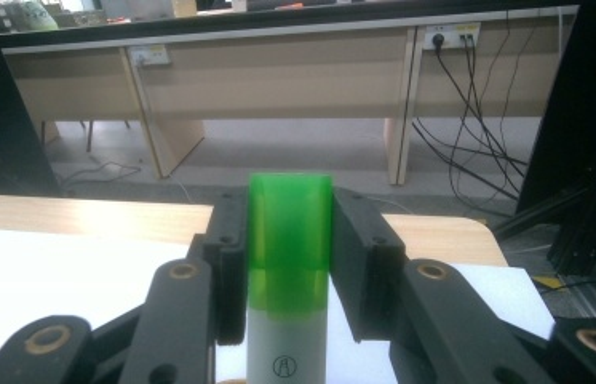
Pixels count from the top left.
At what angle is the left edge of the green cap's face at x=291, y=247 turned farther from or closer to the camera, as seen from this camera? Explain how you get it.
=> Normal (right, down, forward): [0.10, 0.10, -0.99]
Result: Closer by 5 degrees
